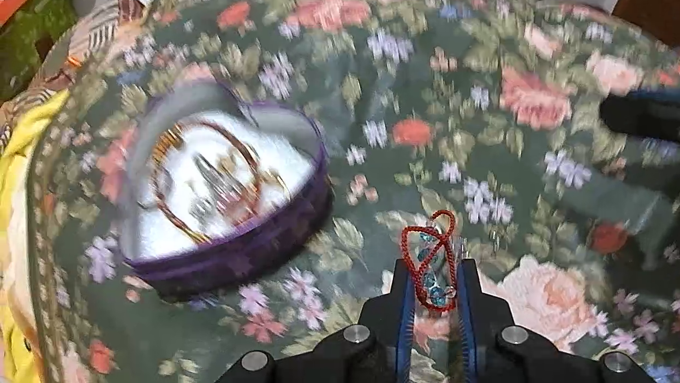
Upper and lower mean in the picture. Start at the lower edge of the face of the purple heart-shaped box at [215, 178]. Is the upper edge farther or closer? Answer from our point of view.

farther

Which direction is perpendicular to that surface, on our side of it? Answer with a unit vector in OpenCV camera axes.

(-0.05, -0.54, -0.84)

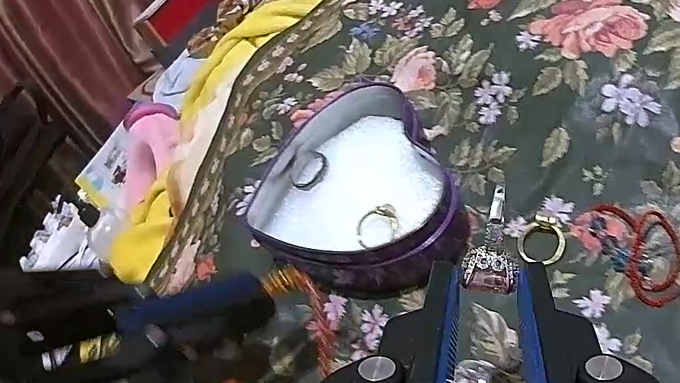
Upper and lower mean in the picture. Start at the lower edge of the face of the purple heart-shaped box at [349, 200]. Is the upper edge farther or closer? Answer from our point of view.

farther

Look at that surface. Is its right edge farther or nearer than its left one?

nearer

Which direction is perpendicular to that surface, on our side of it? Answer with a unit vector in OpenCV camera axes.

(-0.46, -0.57, -0.68)

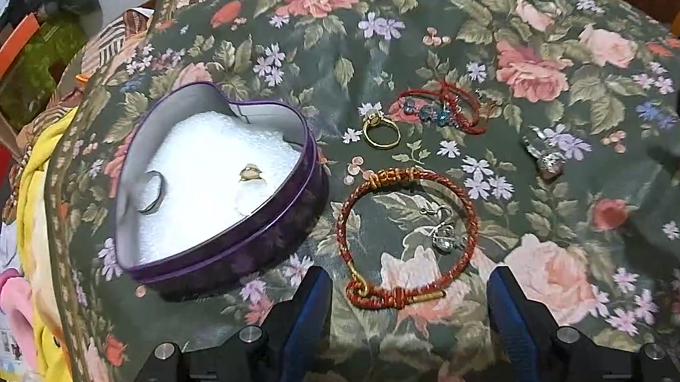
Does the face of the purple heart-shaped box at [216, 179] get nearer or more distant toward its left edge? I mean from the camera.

more distant

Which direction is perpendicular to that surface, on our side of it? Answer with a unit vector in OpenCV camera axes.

(-0.13, -0.49, -0.86)

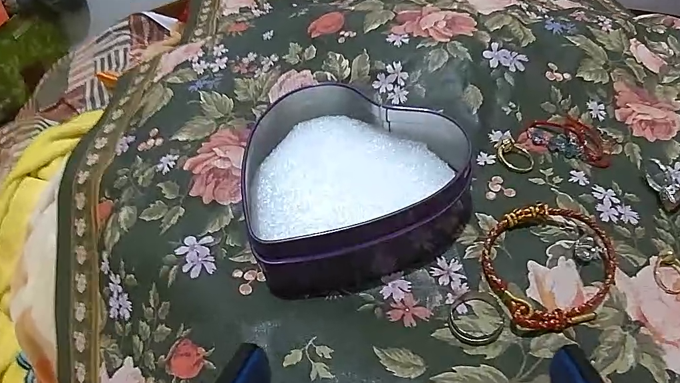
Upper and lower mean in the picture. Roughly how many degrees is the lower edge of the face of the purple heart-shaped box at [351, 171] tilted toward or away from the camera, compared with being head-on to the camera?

47 degrees toward

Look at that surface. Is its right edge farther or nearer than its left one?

nearer

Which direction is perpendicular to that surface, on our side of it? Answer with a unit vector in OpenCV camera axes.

(-0.12, -0.69, -0.72)

